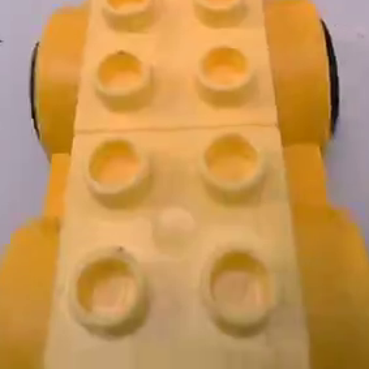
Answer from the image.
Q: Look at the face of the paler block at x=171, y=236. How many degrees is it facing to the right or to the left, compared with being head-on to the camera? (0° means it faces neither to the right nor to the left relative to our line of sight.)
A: 6° to the left
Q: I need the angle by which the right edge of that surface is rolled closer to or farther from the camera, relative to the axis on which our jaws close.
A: 4° closer to the camera
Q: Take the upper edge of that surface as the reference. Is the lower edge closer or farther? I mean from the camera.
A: Closer
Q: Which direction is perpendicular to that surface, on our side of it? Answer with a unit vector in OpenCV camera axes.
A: [-0.07, -0.39, -0.92]
